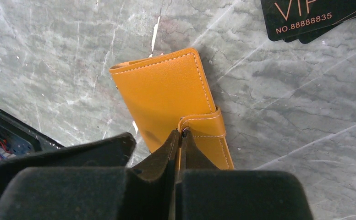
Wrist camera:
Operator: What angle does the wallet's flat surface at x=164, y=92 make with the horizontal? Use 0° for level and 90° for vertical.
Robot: 6 degrees
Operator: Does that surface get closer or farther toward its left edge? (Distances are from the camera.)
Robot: Farther
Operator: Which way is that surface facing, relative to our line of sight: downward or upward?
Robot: Downward
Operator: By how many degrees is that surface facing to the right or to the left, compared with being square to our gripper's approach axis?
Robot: To the left by 16 degrees
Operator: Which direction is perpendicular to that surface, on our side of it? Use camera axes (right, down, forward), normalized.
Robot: x=-0.32, y=0.58, z=-0.75
